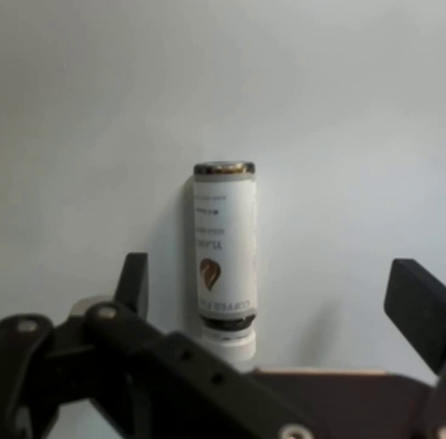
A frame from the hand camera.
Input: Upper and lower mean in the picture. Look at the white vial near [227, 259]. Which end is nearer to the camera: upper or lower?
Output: Upper
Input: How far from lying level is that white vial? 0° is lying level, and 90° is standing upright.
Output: 1°
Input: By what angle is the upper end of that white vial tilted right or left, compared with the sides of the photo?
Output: 2° left
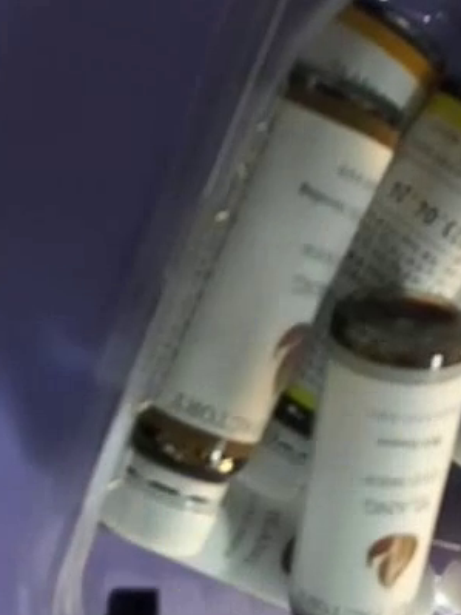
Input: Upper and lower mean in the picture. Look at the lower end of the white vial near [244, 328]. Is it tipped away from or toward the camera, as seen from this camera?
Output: Away
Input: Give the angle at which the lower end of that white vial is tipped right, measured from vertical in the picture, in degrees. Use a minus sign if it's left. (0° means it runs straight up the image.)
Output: -25
